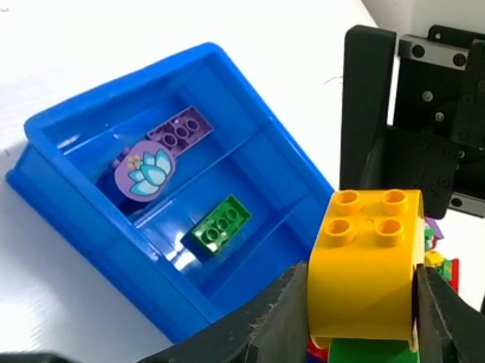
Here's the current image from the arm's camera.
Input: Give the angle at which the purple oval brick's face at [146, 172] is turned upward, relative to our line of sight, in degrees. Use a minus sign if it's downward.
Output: 27
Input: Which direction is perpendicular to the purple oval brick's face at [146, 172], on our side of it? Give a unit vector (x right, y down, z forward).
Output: (0.51, -0.41, -0.76)
